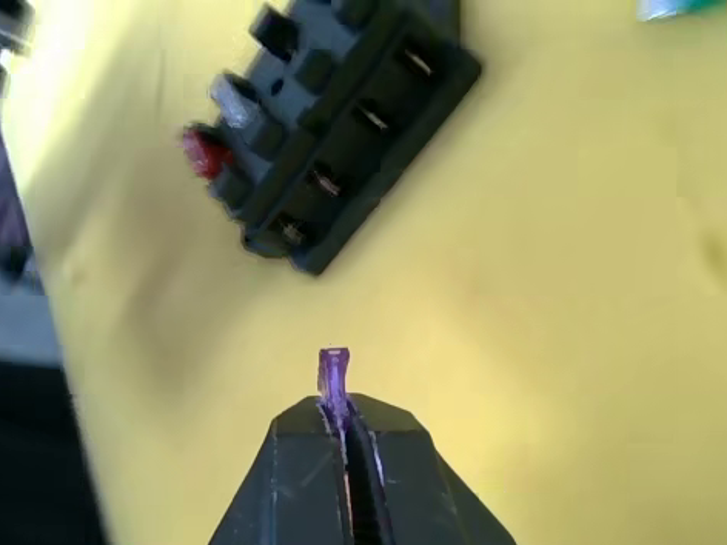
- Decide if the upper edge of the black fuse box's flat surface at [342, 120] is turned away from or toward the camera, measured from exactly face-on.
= toward
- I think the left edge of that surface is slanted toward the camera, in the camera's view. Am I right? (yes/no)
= yes
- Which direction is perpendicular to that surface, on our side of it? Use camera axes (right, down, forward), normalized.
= [0.18, 0.48, -0.86]
